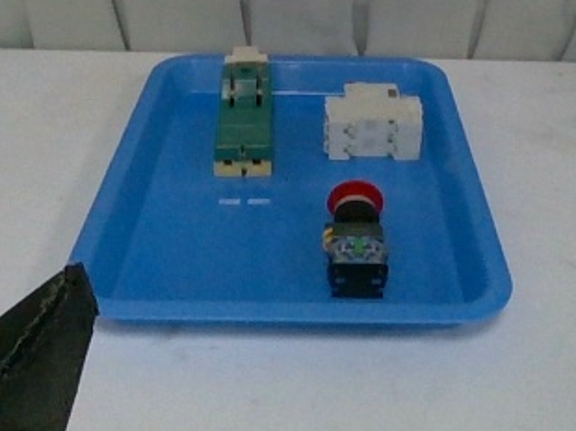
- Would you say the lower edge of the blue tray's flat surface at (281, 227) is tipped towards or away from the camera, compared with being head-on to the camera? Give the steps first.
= Normal (right, down, forward): [-0.01, -0.78, -0.62]
Result: towards
